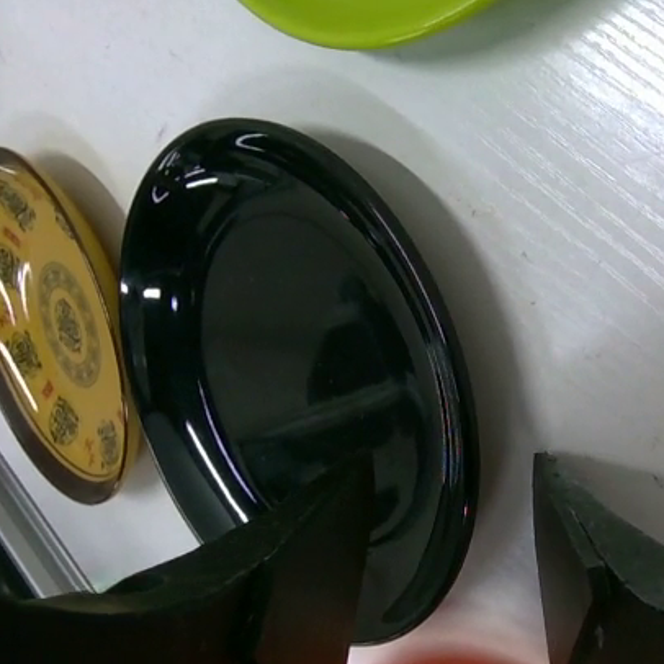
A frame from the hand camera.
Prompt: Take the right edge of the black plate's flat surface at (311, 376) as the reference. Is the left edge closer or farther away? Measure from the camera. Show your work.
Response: Normal (right, down, forward): [-0.76, 0.18, -0.63]
Result: farther away

